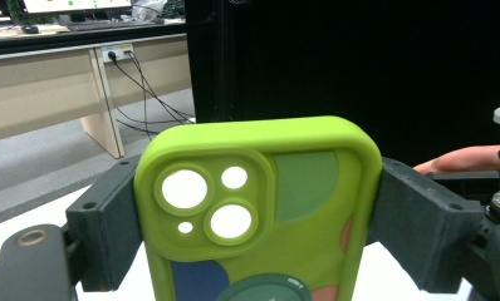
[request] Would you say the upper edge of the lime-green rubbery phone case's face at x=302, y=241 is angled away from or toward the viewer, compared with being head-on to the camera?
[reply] Toward the viewer.
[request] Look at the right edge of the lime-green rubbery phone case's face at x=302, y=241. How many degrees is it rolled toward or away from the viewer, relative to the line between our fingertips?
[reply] 6 degrees away from the viewer.
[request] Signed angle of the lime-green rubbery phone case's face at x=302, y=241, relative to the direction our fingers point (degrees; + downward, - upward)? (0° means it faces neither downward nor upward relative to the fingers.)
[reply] 2
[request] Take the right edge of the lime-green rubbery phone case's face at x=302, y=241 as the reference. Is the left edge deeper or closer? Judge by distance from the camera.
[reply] Closer.
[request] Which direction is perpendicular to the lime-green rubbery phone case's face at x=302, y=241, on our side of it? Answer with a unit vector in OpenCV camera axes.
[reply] x=0.16, y=0.33, z=-0.93
